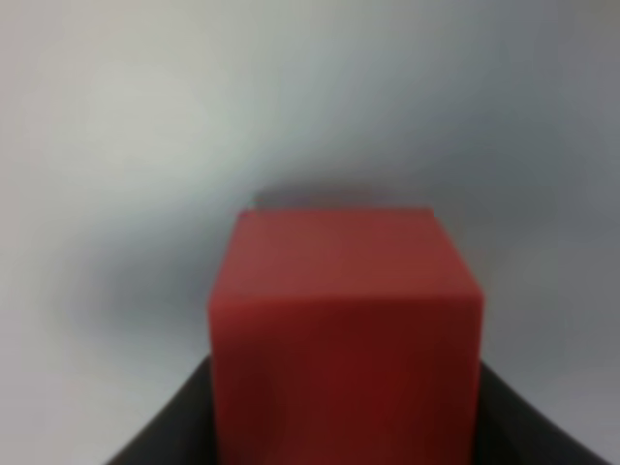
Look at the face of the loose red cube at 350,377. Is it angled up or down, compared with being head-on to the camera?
Down.
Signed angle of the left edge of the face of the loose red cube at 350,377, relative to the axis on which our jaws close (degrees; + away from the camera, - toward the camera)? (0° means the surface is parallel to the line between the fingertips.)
-1
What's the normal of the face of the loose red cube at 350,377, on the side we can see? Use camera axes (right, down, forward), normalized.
(0.04, 0.31, -0.95)
